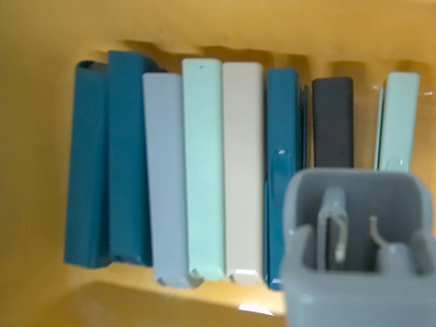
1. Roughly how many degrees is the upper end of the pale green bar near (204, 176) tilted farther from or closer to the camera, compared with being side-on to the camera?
Farther by 3 degrees.
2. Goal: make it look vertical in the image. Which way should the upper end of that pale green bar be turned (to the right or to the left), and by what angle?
Turn it right by 2 degrees.
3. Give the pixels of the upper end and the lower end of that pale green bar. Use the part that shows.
(201, 56) and (207, 281)
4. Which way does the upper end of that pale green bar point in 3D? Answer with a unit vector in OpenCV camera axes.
x=0.03, y=-1.00, z=0.09
